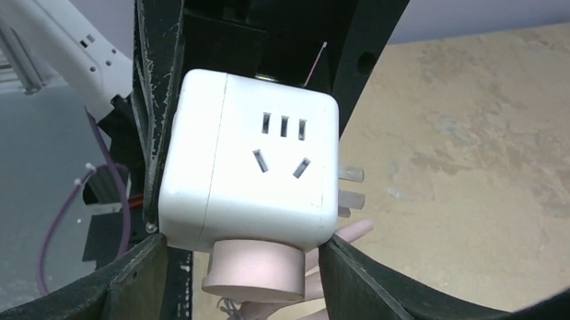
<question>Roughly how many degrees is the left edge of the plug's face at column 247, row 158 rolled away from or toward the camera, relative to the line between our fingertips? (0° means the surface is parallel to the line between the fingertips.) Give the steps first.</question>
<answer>Normal (right, down, forward): x=0.22, y=-0.37, z=-0.90
Line between the fingertips: x=1.00, y=0.00, z=0.09
Result: Toward the camera by 8°.</answer>
